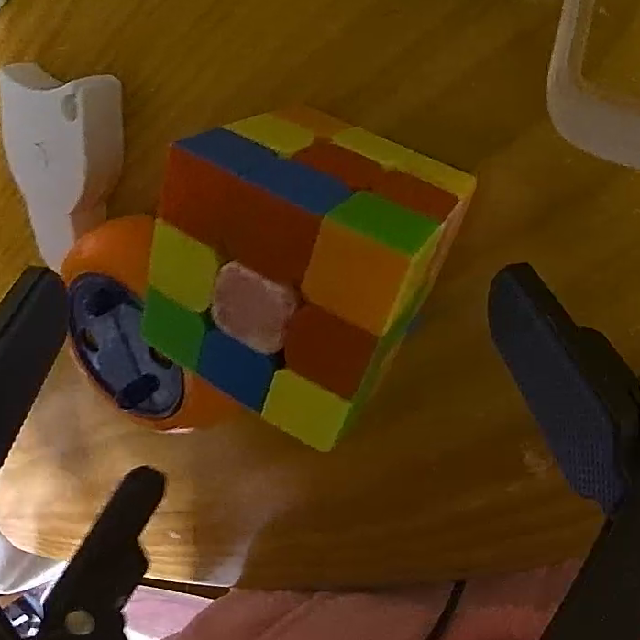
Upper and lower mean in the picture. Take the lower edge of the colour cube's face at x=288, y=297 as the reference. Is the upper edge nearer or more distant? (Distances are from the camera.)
Nearer
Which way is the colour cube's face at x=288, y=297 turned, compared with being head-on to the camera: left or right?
Left
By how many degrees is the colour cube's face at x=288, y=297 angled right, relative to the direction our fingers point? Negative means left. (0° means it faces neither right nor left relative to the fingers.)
-29
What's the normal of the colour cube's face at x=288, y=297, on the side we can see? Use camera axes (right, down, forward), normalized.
x=-0.43, y=0.45, z=-0.79
